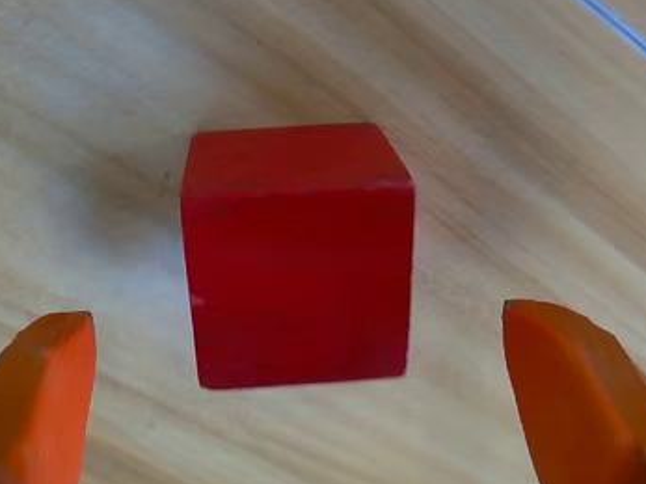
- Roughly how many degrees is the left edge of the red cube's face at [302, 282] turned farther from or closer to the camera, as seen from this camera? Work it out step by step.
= Normal (right, down, forward): x=0.11, y=0.38, z=-0.92
Result: Closer to the camera by 5°
